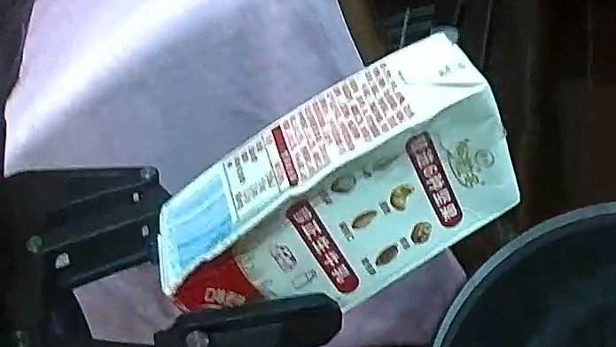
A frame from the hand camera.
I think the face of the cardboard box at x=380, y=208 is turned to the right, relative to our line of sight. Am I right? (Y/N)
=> Y
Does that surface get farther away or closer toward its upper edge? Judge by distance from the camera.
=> Closer.
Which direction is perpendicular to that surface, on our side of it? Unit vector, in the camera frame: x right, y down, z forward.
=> [0.08, 0.52, -0.85]
